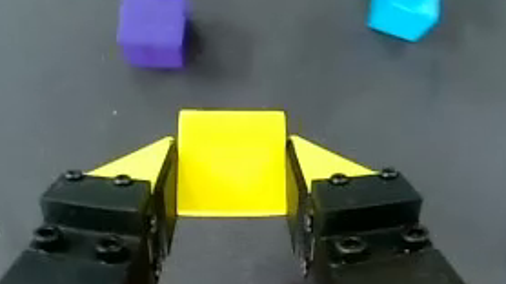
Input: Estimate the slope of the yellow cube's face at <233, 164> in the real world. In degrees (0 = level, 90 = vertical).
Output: 3 degrees
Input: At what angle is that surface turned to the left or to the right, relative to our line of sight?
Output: 2 degrees right
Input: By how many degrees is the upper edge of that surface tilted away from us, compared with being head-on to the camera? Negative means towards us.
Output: 8
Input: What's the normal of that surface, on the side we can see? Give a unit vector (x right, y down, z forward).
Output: (0.09, -0.20, -0.98)
